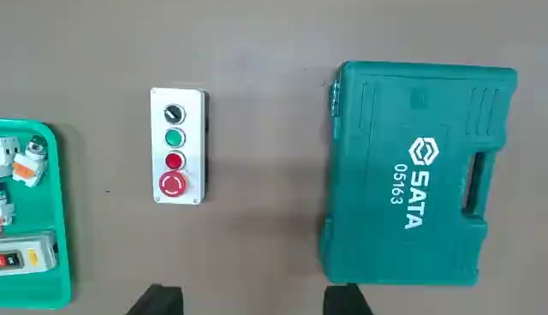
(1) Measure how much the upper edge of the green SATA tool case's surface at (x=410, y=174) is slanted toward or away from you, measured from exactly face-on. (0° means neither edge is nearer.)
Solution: 13° toward.
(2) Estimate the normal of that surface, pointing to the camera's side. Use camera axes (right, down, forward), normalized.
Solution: (0.01, 0.15, -0.99)
